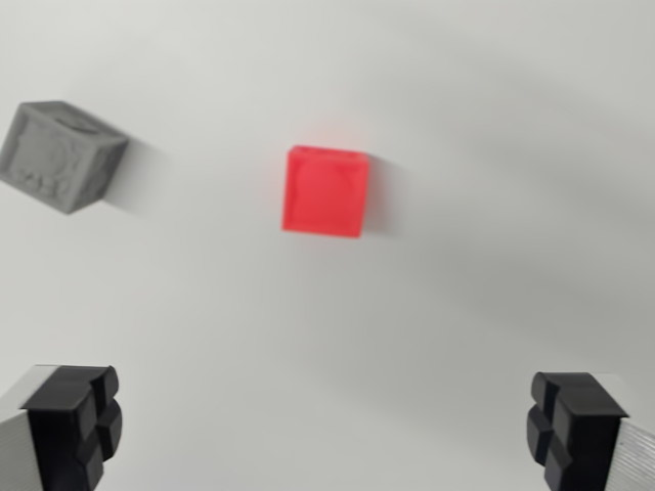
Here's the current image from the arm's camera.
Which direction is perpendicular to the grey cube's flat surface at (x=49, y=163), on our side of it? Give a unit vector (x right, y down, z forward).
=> x=-0.01, y=0.29, z=-0.96
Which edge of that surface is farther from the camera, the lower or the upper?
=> the lower edge
